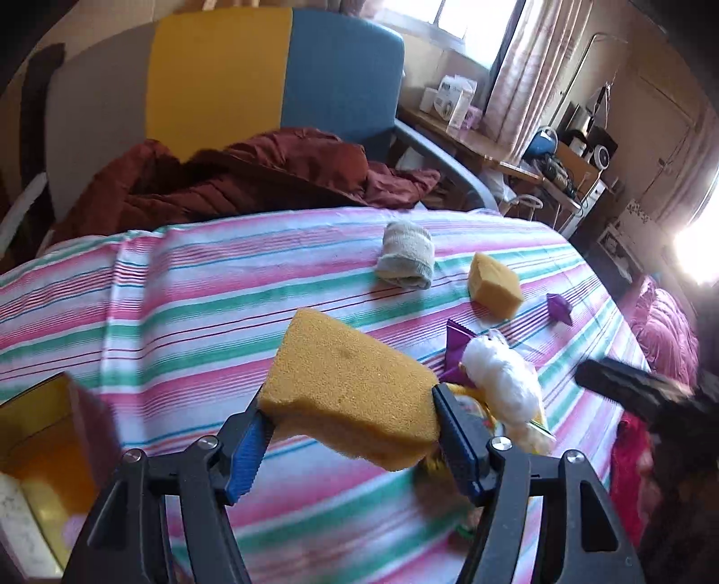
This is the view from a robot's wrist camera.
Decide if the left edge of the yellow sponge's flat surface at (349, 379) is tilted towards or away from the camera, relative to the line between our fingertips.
towards
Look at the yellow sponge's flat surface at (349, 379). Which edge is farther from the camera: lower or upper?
upper
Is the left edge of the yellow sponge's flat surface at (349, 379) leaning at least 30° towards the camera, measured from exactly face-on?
no
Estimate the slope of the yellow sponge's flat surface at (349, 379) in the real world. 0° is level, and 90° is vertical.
10°
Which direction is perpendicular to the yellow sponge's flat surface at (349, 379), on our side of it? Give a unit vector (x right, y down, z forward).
(0.24, -0.76, -0.60)
